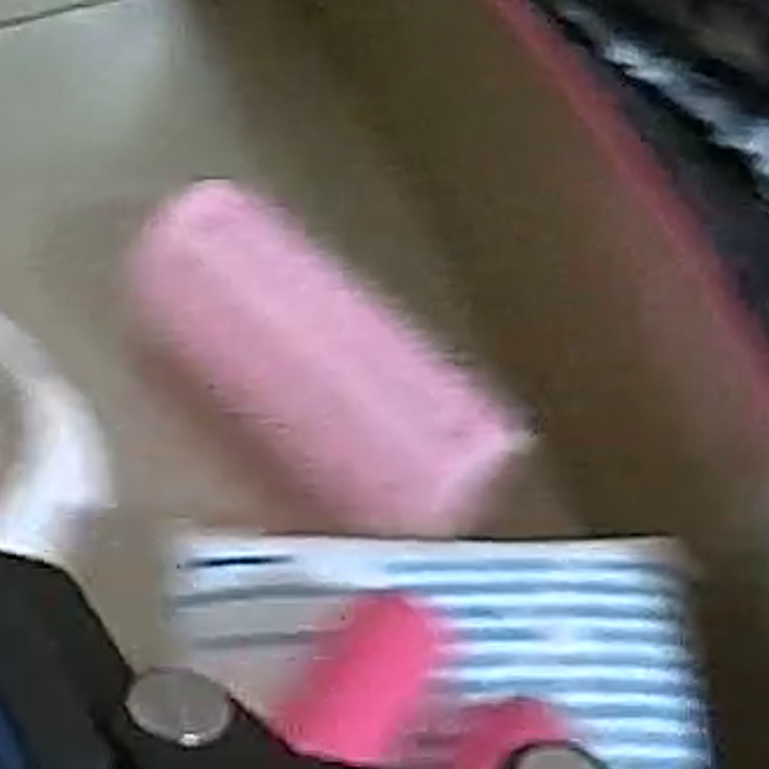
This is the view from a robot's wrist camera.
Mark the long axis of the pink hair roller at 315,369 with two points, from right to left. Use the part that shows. 471,523 and 152,217
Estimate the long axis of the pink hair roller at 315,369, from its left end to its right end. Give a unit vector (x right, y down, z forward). [0.71, 0.62, -0.34]
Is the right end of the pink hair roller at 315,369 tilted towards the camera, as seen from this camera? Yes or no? Yes
